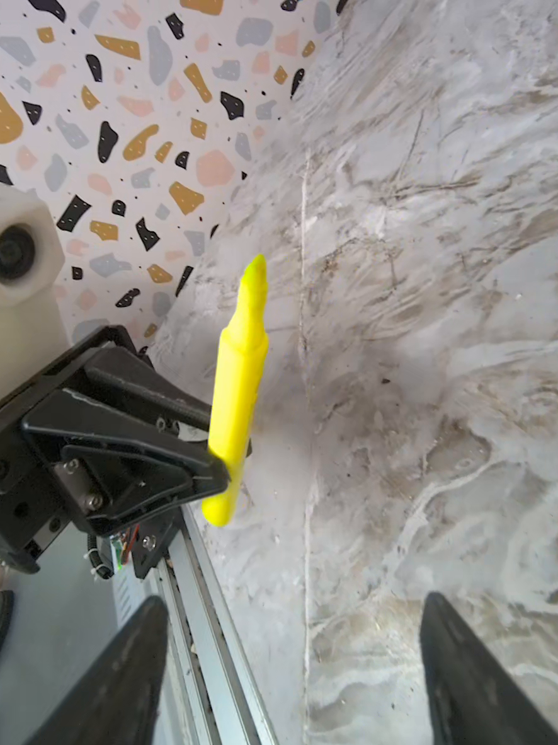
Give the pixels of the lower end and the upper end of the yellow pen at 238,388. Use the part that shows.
223,526 and 252,253
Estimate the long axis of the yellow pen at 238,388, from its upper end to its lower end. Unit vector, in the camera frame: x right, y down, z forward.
(-0.14, 0.76, 0.63)
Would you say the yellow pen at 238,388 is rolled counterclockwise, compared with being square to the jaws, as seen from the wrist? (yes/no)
no
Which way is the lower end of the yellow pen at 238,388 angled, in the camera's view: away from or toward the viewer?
away
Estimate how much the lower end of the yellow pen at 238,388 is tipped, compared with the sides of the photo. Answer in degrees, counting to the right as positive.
-6
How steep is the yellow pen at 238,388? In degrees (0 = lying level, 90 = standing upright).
34°
